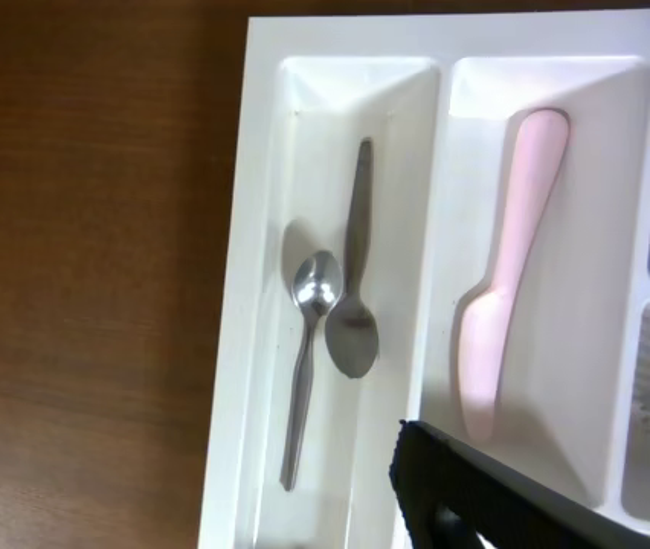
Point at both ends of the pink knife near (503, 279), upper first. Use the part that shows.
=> (552, 110) and (458, 434)
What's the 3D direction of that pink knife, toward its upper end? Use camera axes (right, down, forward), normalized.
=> (0.24, -0.97, 0.01)
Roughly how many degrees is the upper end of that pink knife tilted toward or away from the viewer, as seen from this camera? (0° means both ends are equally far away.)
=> away by 4 degrees
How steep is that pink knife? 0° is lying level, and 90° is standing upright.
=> 2 degrees
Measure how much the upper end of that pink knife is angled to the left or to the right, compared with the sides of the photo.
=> right by 16 degrees
